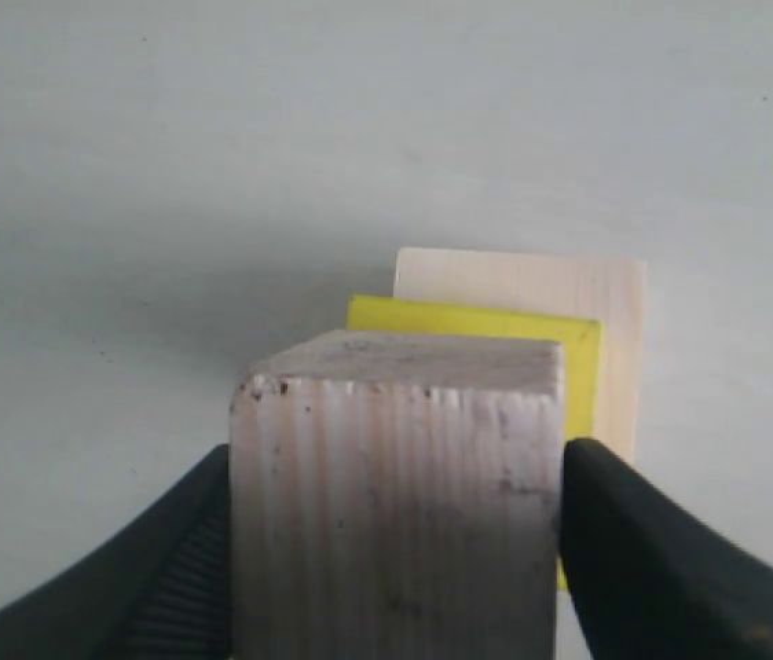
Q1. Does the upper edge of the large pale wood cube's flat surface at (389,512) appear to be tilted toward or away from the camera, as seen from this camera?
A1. Toward.

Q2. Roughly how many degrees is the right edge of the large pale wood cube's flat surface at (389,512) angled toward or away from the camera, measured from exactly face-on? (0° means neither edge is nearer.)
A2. 11 degrees toward.

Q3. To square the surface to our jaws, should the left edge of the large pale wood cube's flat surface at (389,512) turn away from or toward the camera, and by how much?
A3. Turn it 10 degrees toward the camera.

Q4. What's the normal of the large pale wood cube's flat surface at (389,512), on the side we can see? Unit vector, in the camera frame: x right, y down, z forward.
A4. [-0.18, 0.13, -0.98]

